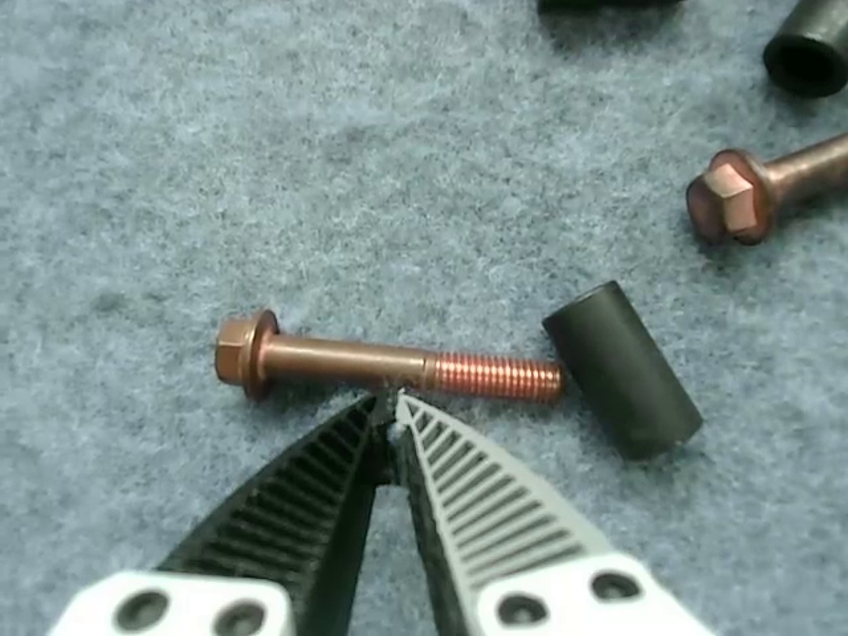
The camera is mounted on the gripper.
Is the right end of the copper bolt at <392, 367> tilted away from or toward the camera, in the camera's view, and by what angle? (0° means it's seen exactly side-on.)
7° toward the camera.
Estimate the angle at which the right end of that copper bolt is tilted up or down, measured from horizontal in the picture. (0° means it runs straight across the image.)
6° down.
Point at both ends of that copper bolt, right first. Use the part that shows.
<563, 384> and <215, 350>
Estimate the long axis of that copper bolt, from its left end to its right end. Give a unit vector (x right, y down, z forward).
(0.99, 0.09, -0.06)
